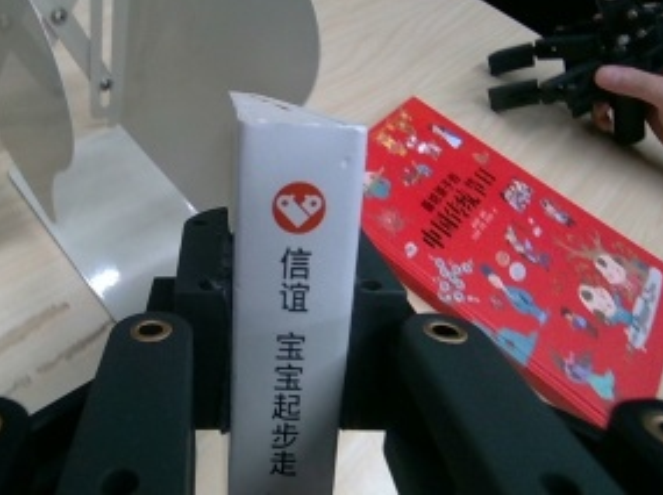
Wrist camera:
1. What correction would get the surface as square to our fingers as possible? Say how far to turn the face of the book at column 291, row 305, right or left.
Turn it right by 1 degree.
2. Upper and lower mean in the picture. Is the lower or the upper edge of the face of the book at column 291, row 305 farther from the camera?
Lower.
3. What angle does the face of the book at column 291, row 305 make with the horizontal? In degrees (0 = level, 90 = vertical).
55 degrees.
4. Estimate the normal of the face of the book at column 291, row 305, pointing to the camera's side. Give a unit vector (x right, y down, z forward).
[0.19, 0.31, -0.93]
